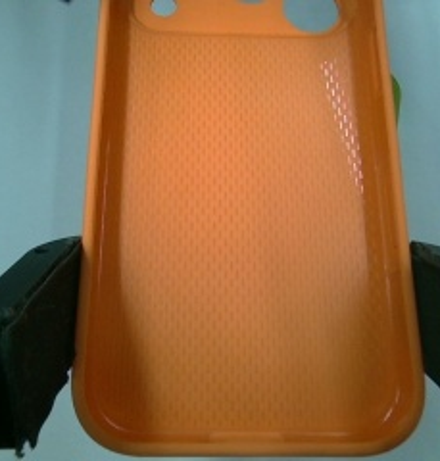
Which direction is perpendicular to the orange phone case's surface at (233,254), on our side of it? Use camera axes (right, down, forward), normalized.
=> x=0.05, y=-0.26, z=-0.96
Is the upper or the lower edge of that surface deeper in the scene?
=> Upper.
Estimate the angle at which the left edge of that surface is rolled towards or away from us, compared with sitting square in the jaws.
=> 0 deg.
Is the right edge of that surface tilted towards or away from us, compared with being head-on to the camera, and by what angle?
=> 5 deg away.
